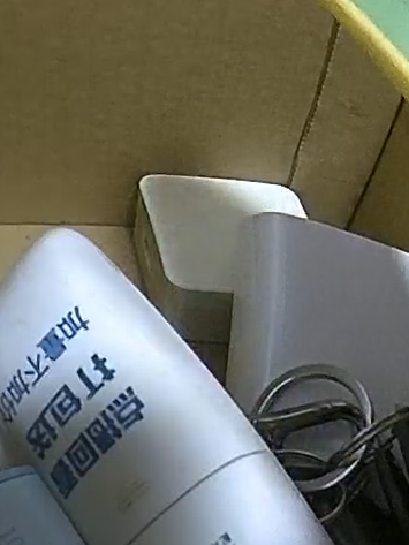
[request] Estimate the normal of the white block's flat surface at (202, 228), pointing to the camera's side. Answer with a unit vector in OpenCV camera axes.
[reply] [0.20, -0.67, -0.72]
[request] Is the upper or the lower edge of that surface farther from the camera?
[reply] the upper edge
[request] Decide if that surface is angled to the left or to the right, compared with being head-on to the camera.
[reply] to the right
